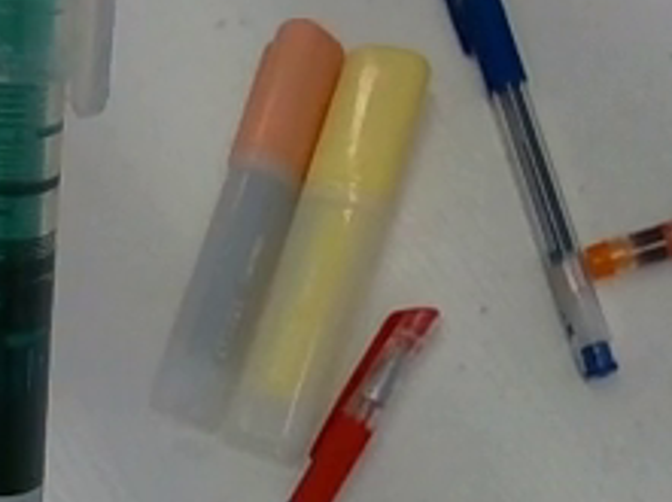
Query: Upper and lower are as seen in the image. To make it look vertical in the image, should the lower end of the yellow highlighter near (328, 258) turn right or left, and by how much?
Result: turn it 18 degrees right
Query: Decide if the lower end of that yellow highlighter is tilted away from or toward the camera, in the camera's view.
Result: toward the camera
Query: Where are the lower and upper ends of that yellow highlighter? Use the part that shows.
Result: (264, 453) and (397, 47)
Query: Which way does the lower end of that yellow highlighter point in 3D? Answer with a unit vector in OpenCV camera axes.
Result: x=-0.29, y=0.94, z=-0.17
